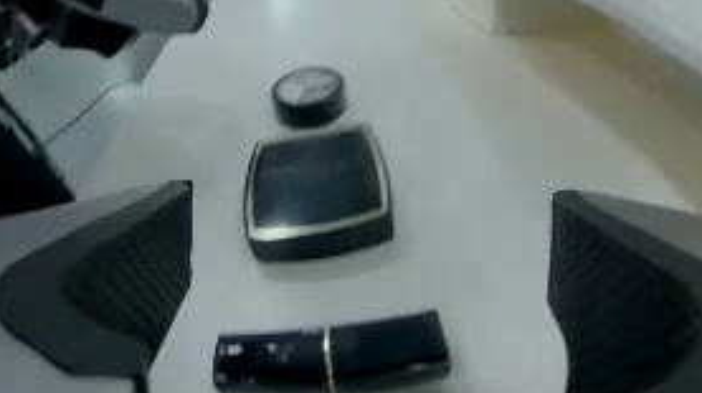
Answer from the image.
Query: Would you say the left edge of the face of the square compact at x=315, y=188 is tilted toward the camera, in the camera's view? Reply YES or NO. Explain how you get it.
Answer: Normal (right, down, forward): (-0.12, -0.64, -0.76)
Result: NO
